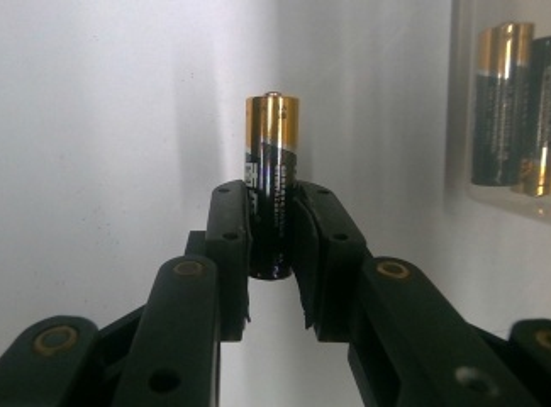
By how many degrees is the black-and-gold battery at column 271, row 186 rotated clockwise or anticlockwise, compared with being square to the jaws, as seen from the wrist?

2 deg anticlockwise

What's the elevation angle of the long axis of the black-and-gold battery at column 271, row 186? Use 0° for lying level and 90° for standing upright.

9 deg

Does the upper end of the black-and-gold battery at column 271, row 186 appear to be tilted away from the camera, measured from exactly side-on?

No

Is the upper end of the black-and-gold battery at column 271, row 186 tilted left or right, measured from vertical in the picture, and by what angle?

0 deg

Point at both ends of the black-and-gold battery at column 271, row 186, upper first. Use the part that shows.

column 271, row 92 and column 271, row 279

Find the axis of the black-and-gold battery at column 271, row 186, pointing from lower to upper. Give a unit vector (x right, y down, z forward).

[0.01, -0.93, -0.36]

